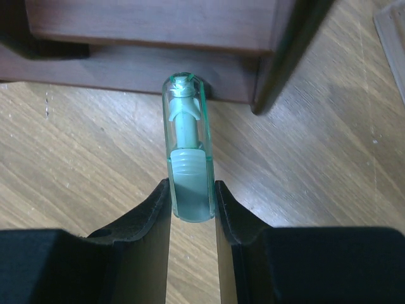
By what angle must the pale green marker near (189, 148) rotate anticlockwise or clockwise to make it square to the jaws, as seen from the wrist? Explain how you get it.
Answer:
Ends: upper (182, 73); lower (195, 222)
Axis, lower to upper (right, down, forward): x=-0.08, y=-0.98, z=-0.17
Fingers: x=0.00, y=-0.76, z=0.65
Result: turn it clockwise by 5 degrees
